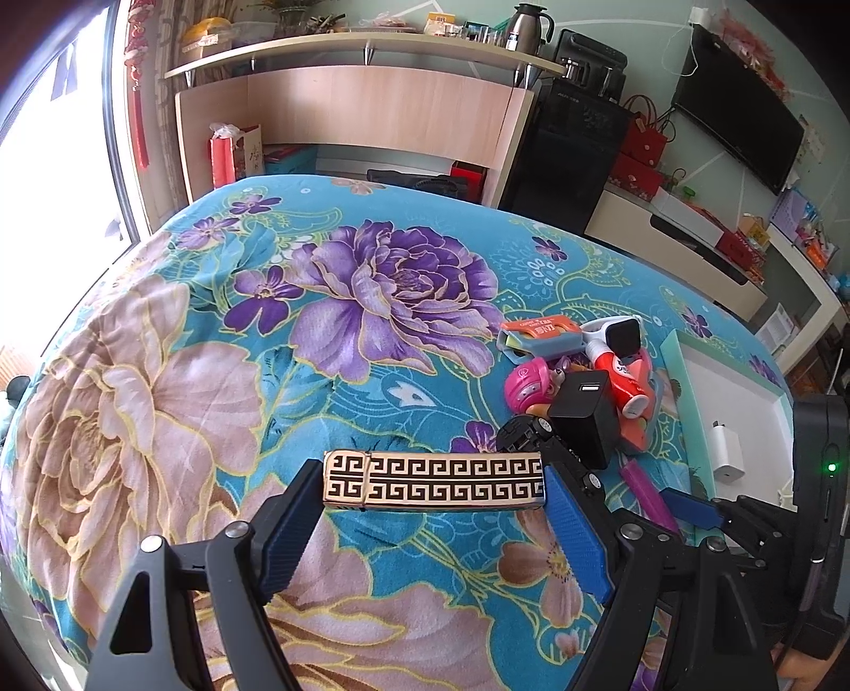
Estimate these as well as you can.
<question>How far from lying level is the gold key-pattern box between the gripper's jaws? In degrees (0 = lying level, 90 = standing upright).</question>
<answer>7 deg</answer>
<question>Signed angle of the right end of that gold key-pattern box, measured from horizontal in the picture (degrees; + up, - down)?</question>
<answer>0</answer>
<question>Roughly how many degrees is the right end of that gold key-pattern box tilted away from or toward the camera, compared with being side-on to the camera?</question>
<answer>away from the camera by 5 deg</answer>
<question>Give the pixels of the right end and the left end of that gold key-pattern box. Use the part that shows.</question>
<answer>(545, 478) and (322, 479)</answer>
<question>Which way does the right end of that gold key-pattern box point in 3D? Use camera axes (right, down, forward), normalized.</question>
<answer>(1.00, 0.03, 0.04)</answer>
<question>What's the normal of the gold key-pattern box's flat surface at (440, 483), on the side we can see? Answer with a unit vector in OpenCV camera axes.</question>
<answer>(0.05, -0.60, -0.80)</answer>
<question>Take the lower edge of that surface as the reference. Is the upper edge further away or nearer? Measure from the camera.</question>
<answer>further away</answer>
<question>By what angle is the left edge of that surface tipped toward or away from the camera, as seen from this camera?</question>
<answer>toward the camera by 5 deg</answer>
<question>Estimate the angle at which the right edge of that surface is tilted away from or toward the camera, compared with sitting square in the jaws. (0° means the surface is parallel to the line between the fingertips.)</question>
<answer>away from the camera by 3 deg</answer>
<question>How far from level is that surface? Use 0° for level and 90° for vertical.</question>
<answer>8 deg</answer>
